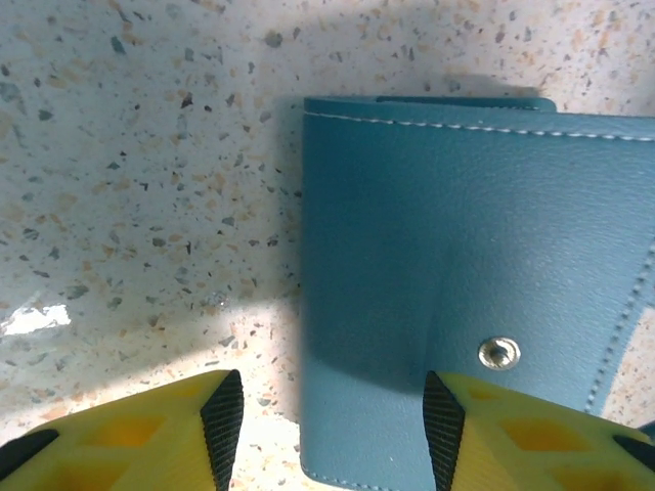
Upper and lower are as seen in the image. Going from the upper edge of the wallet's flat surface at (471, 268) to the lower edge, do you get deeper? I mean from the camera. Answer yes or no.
Yes
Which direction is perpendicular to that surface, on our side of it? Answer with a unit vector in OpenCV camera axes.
(-0.16, 0.35, -0.92)
